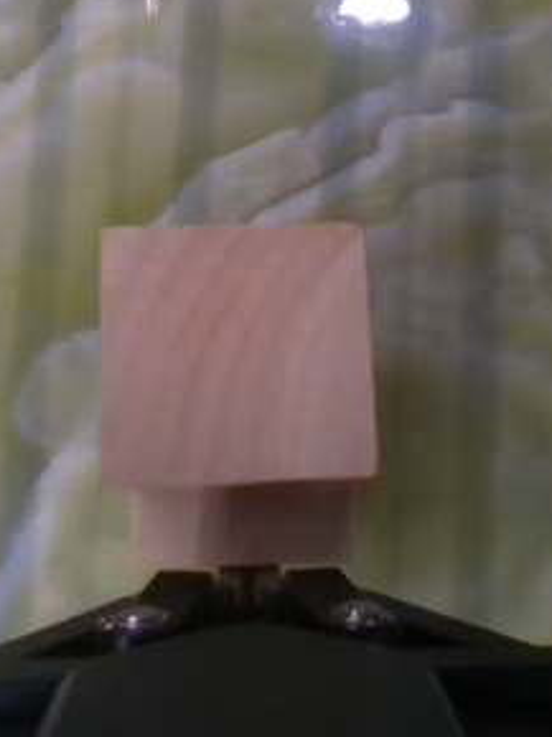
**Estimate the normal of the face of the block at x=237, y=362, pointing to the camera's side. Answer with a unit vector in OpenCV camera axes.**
x=-0.01, y=-0.12, z=-0.99

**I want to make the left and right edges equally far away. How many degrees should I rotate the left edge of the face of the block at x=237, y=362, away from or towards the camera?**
Turn it towards the camera by 2 deg

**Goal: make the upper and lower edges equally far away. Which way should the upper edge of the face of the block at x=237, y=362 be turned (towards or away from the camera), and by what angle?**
Turn it towards the camera by 7 deg

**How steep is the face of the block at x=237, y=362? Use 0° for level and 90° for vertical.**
5 deg

